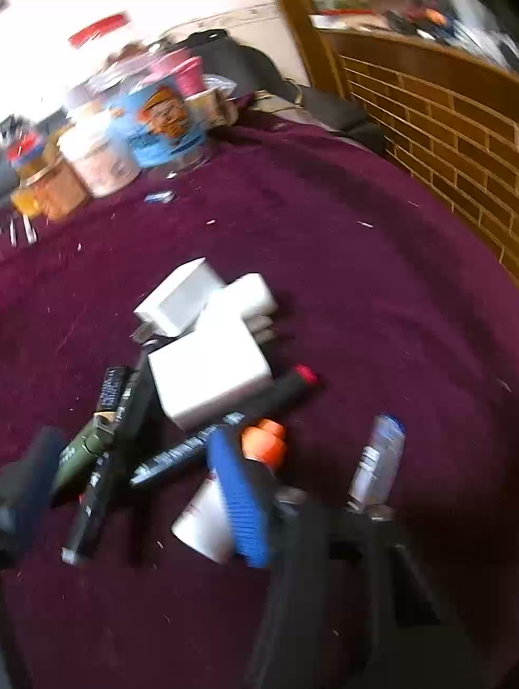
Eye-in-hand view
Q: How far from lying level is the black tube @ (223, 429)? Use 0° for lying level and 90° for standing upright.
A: 0 degrees.
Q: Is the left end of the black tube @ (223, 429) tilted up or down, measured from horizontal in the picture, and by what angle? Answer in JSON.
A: {"direction": "down", "degrees": 31}
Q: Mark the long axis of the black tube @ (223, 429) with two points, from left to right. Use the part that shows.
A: (128, 481) and (312, 370)
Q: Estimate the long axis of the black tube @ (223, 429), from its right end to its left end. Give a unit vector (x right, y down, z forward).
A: (-0.83, 0.53, -0.19)
